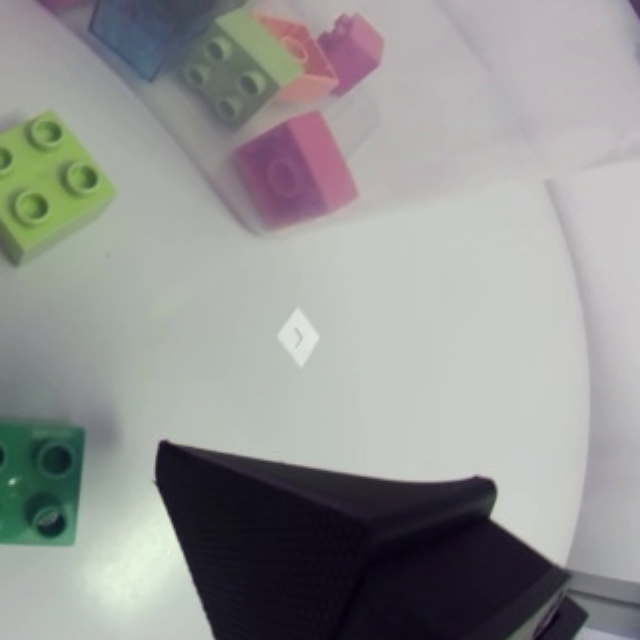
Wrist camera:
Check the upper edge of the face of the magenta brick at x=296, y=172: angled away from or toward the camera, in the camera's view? Toward.
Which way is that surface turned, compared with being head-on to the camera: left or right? Left.
